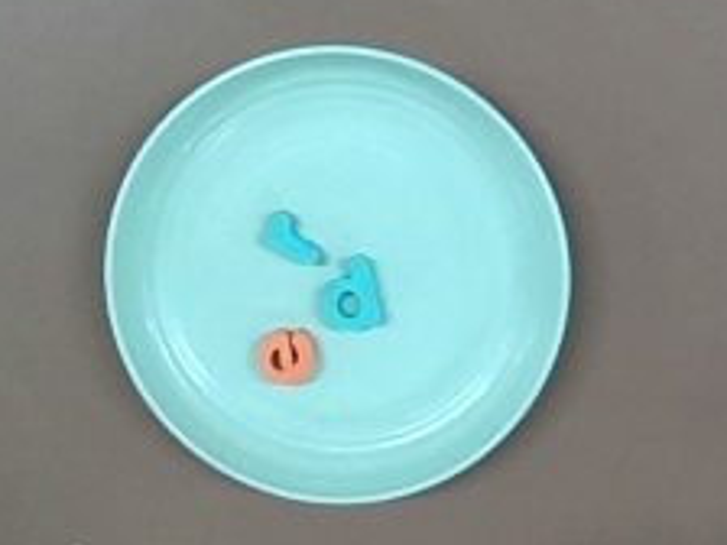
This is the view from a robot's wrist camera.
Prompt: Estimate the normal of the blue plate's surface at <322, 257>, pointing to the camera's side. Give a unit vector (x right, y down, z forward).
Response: [-0.09, 0.16, -0.98]

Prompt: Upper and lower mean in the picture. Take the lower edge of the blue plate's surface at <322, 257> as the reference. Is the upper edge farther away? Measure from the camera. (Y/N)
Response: N

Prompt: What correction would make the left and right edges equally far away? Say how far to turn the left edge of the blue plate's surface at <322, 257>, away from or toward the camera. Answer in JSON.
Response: {"turn": "toward", "degrees": 7}

